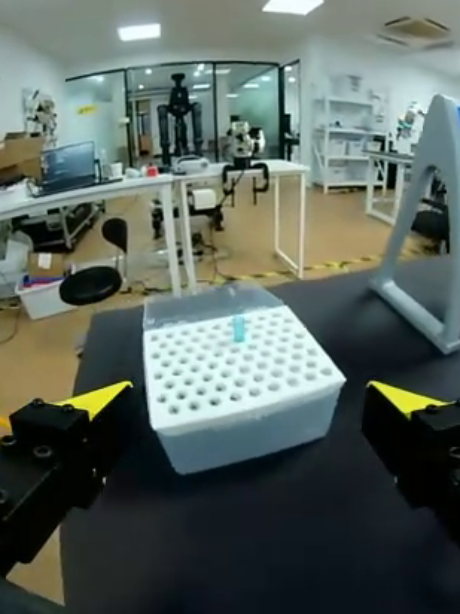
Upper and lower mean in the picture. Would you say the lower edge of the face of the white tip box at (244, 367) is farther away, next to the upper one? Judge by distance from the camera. no
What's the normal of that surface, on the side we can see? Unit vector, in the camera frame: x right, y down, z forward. [-0.02, -0.85, -0.53]
